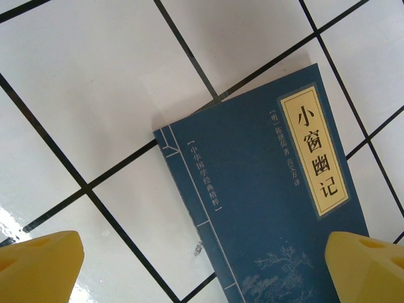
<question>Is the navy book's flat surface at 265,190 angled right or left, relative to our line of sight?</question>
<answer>right</answer>
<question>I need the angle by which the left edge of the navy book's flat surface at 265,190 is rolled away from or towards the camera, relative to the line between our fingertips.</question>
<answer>towards by 17 degrees</answer>
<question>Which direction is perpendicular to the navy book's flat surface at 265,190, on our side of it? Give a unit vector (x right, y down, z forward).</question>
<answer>x=0.29, y=0.04, z=-0.96</answer>
